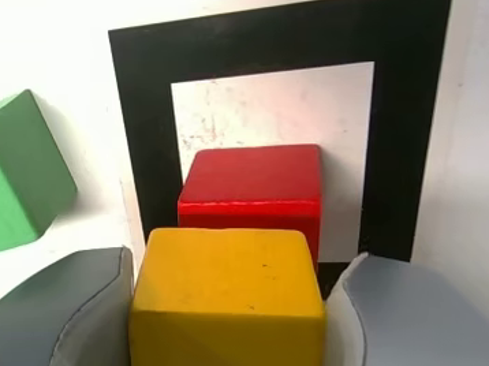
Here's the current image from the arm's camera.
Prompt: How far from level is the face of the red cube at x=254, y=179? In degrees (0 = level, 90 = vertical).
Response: 89°

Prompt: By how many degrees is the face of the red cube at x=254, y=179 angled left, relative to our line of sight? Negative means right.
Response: 4

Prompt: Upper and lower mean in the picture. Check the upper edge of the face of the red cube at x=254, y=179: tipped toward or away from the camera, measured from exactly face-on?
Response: away

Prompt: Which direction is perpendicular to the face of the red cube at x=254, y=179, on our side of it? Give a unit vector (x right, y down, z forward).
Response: x=-0.04, y=-0.90, z=-0.43

